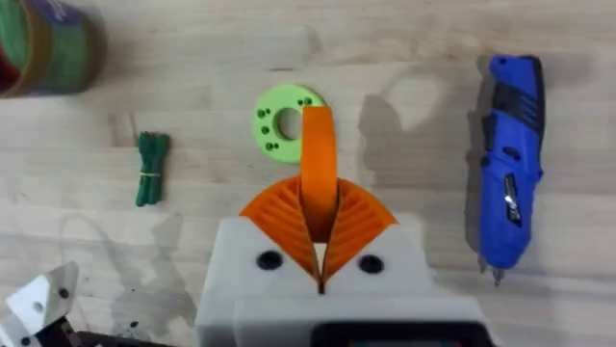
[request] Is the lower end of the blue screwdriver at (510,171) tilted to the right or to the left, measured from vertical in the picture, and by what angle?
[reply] left by 7°
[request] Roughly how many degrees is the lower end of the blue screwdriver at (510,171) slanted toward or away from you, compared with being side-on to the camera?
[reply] away by 4°
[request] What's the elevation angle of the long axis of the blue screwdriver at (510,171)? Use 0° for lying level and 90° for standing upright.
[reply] 3°
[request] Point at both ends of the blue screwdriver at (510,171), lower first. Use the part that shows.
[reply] (497,286) and (524,53)
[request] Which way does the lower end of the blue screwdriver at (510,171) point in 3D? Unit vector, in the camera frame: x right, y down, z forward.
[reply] (-0.06, 0.99, 0.11)
